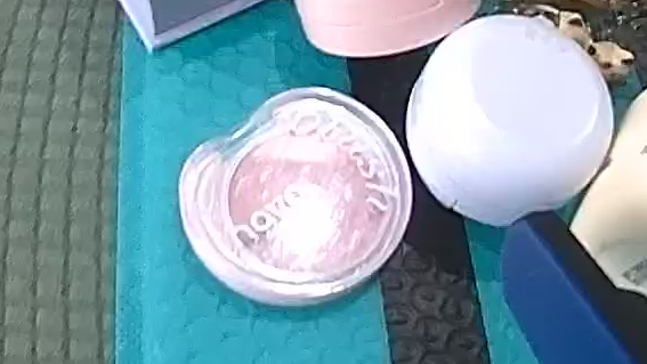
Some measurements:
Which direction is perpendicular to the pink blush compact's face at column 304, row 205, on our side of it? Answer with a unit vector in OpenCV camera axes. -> x=0.10, y=-0.37, z=-0.92
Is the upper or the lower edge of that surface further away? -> upper
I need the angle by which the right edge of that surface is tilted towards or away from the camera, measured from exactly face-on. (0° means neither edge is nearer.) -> 5° away
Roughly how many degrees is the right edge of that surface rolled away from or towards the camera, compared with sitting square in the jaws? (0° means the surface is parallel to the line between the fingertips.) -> 3° towards
